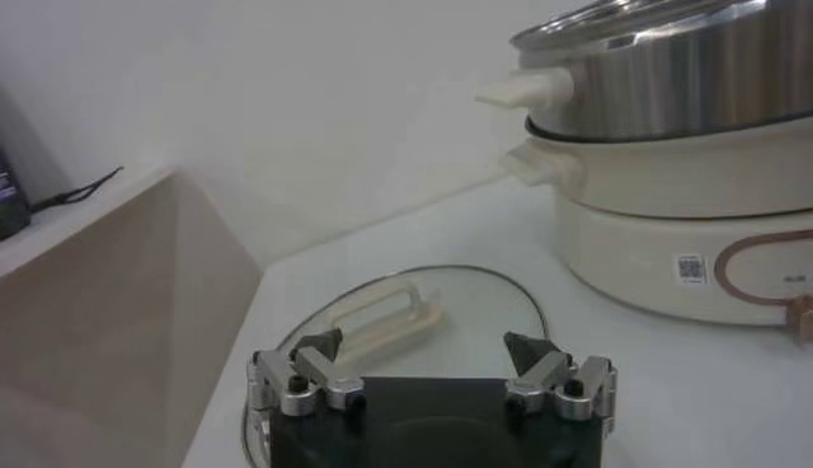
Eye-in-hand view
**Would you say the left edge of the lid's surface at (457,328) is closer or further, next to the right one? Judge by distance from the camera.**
Further

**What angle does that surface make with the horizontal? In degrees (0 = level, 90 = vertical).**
0°

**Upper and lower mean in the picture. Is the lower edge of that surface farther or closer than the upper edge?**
Closer

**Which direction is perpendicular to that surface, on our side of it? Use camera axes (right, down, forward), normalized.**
(-0.31, -0.86, -0.41)

